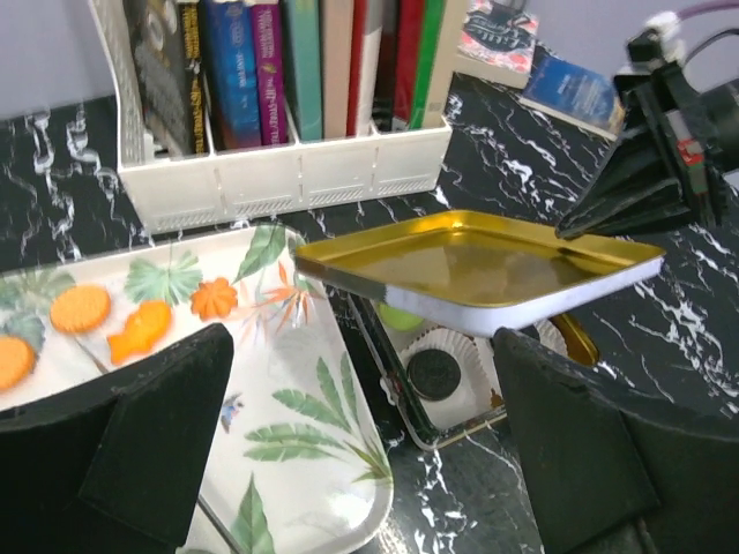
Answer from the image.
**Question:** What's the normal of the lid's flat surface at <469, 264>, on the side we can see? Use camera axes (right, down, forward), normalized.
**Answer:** (-0.04, -0.95, -0.30)

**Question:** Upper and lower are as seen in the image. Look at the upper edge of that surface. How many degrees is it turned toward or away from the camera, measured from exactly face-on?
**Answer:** away by 74 degrees

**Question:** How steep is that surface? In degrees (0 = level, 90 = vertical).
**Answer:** 39 degrees

